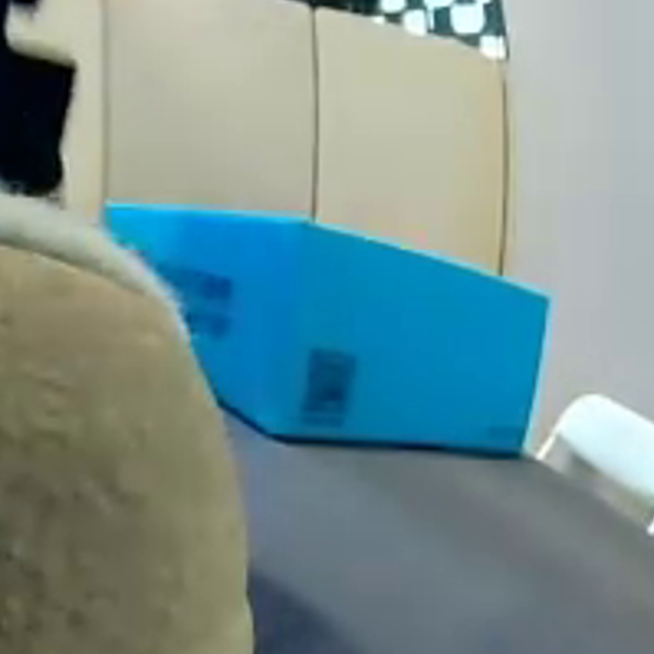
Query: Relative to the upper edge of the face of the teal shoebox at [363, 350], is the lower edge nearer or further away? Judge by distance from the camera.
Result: Further away.
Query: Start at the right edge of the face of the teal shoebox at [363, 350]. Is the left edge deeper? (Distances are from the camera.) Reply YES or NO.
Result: NO
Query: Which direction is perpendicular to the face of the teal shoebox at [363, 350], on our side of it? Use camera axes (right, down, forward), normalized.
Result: (0.58, 0.22, -0.78)
